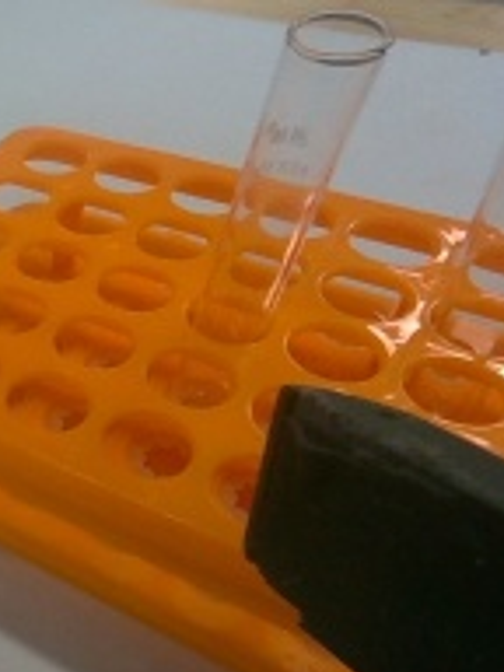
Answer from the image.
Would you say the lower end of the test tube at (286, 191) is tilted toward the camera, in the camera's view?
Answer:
no
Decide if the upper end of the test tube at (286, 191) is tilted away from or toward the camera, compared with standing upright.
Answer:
toward
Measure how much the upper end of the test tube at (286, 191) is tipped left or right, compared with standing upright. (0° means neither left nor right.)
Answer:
left by 1 degree
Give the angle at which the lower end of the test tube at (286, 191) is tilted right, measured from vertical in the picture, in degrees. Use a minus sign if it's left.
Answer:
-18
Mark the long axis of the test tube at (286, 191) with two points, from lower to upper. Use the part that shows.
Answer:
(235, 344) and (345, 13)
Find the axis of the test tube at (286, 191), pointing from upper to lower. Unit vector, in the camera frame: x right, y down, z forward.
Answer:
(-0.17, 0.58, 0.80)
